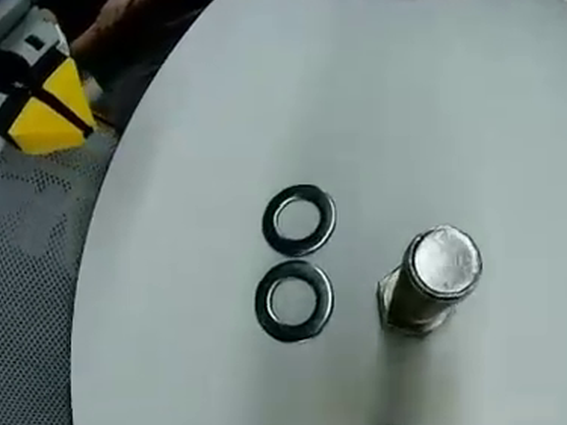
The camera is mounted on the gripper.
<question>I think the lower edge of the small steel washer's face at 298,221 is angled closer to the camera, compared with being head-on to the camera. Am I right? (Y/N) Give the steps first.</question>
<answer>Normal (right, down, forward): (-0.27, -0.42, -0.87)
Result: Y</answer>
